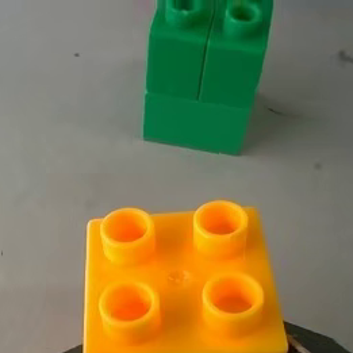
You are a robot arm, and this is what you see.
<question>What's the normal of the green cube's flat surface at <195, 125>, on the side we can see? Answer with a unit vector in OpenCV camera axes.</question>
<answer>x=-0.14, y=0.58, z=-0.80</answer>
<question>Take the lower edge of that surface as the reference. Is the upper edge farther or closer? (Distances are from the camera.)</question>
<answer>closer</answer>
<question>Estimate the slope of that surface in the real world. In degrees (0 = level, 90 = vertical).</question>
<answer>78°</answer>
